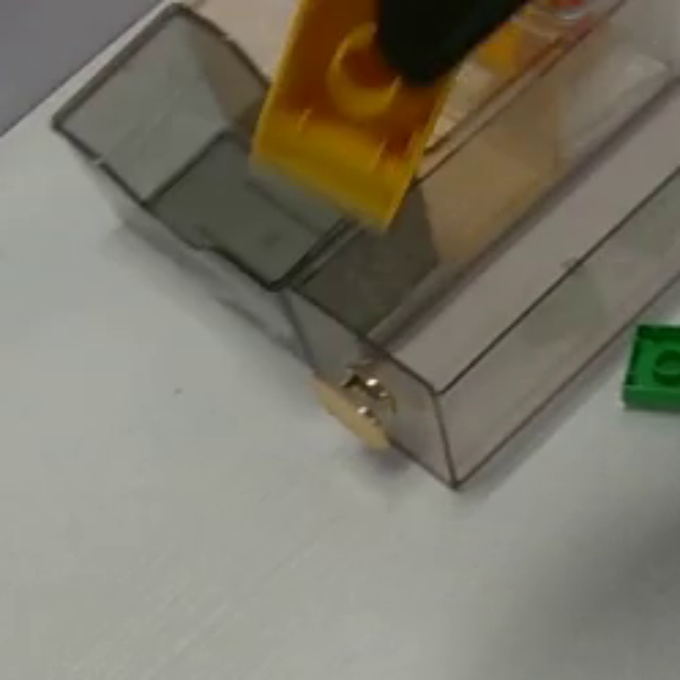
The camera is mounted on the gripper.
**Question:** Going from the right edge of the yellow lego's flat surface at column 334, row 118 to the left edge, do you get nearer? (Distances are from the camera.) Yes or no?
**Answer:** no

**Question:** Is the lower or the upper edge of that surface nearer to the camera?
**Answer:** upper

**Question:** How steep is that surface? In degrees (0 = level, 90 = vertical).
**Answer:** 57 degrees

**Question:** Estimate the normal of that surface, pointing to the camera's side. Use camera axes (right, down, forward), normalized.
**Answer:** x=-0.24, y=0.31, z=-0.92

